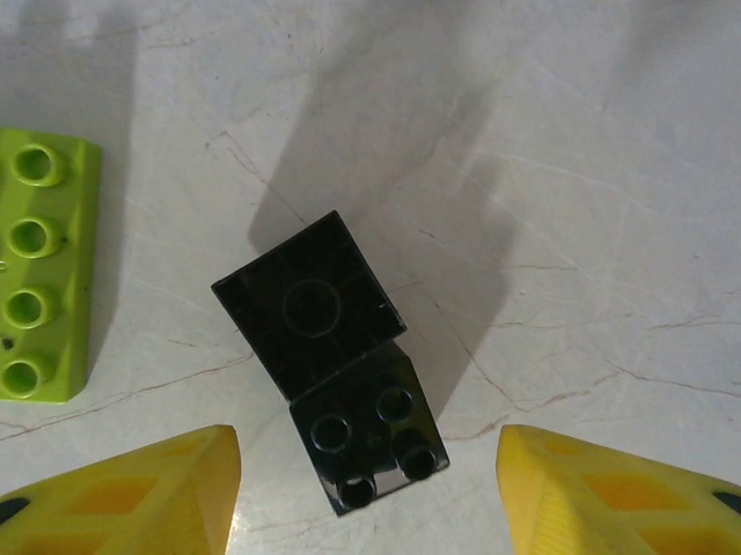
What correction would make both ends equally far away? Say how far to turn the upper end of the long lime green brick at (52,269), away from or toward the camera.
turn it away from the camera by 7 degrees
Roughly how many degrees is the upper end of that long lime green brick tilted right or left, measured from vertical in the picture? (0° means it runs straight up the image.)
right by 3 degrees
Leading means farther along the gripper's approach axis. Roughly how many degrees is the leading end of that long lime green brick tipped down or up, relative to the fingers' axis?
up by 69 degrees
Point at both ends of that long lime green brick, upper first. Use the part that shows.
(58,135) and (46,403)
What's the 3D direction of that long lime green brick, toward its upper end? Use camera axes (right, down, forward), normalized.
[0.10, -0.99, -0.08]
